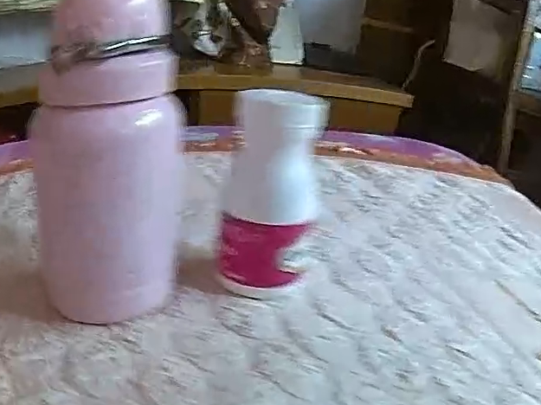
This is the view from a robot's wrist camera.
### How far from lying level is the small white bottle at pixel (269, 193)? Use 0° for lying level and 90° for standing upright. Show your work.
Ends: upper (289, 91); lower (250, 297)
Axis, lower to upper (right, down, forward): x=0.18, y=-0.96, z=-0.22
Up: x=0.12, y=-0.92, z=-0.38
Result: 80 degrees

